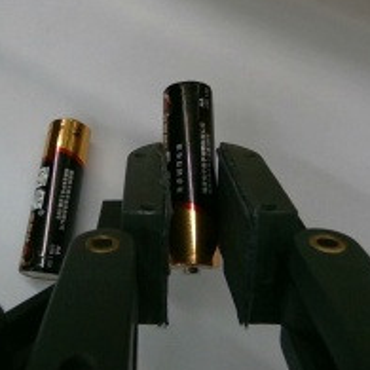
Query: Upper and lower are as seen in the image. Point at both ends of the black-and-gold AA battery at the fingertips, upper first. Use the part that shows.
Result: [185, 82] and [196, 272]
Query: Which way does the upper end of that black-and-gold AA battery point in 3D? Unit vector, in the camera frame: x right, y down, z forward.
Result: [-0.04, -0.94, 0.35]
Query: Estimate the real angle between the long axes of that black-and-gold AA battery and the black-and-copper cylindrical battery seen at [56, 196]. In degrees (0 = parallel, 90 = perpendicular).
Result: 8 degrees
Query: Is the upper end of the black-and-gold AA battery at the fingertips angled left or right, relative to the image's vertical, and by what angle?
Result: Left by 3 degrees
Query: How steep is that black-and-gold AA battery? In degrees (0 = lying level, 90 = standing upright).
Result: 1 degree
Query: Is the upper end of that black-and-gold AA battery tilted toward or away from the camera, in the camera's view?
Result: Away
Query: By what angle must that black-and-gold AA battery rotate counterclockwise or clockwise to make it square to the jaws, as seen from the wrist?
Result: Turn it clockwise by 1 degree
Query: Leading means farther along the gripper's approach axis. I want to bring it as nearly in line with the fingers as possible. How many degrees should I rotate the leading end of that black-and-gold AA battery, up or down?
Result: Turn it down by 48 degrees
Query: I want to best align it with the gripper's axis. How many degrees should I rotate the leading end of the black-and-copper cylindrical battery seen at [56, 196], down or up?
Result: Turn it down by 49 degrees
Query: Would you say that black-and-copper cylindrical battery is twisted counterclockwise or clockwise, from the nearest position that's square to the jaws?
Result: Clockwise
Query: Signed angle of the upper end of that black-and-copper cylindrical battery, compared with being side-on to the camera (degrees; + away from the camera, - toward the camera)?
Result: 16
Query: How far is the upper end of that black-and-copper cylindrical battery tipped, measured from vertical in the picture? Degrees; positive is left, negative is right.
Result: -13
